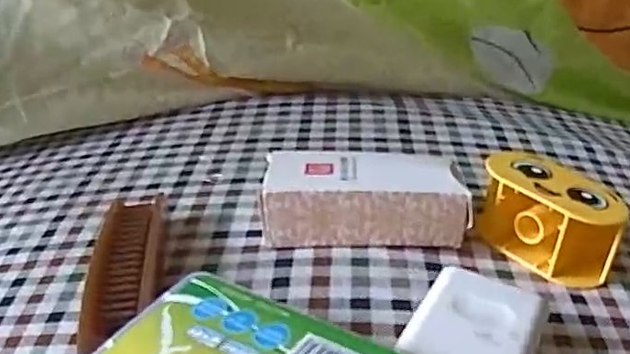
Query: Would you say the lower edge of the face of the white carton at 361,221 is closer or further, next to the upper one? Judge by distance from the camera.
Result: further
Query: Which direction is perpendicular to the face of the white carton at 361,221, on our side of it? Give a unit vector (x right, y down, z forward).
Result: [-0.03, 0.39, -0.92]
